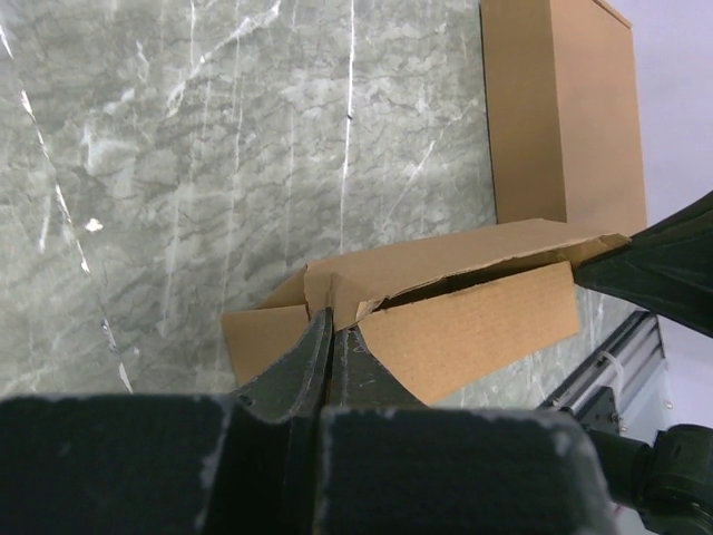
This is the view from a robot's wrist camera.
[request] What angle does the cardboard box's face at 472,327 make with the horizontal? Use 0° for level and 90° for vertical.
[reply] 4 degrees.
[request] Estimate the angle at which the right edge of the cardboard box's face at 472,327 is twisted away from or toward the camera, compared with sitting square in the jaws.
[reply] 36 degrees away.
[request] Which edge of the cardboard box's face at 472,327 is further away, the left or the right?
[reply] Right.
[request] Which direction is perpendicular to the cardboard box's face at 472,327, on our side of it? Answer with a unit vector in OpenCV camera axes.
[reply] (0.58, 0.01, -0.81)
